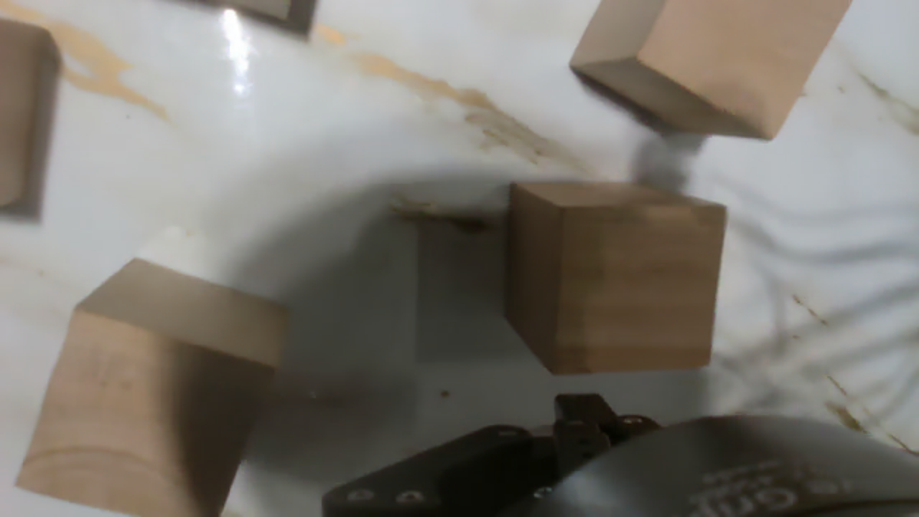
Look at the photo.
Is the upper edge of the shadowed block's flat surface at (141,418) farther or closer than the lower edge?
Closer

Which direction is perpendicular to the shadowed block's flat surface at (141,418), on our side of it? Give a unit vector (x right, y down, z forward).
(0.22, 0.21, -0.95)

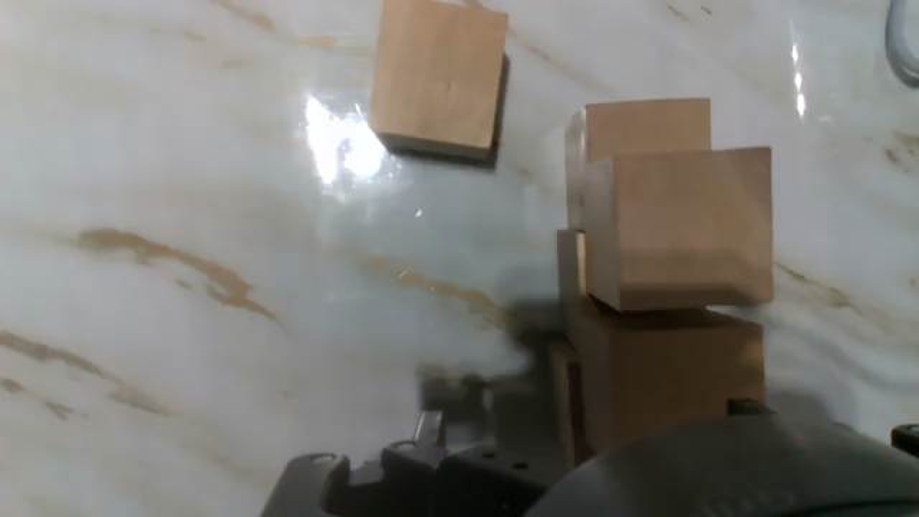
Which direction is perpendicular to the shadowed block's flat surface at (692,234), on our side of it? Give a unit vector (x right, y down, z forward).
(0.03, 0.08, -1.00)

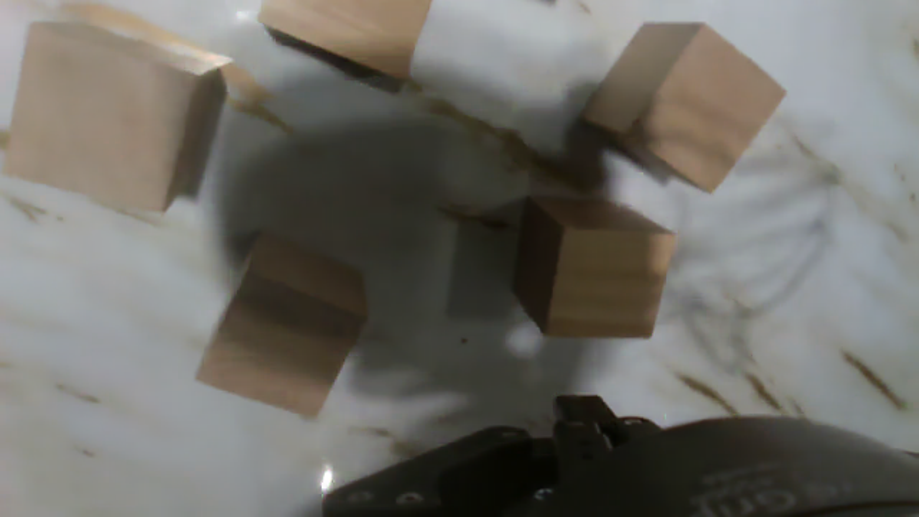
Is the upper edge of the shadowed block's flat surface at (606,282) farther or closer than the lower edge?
Closer

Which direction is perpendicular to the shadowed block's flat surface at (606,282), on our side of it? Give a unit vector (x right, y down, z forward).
(0.20, 0.34, -0.92)

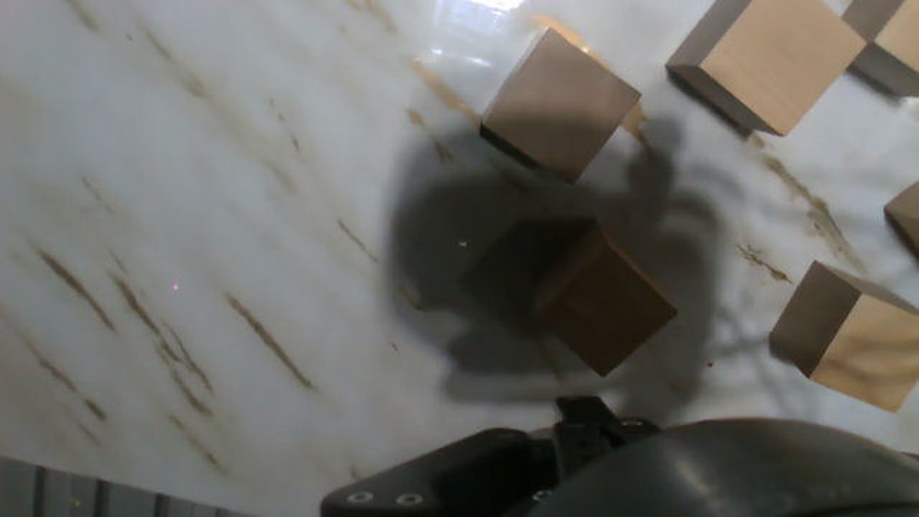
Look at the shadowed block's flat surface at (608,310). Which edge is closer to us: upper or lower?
Upper

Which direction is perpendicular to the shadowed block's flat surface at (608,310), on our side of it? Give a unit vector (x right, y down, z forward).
(-0.03, 0.29, -0.96)

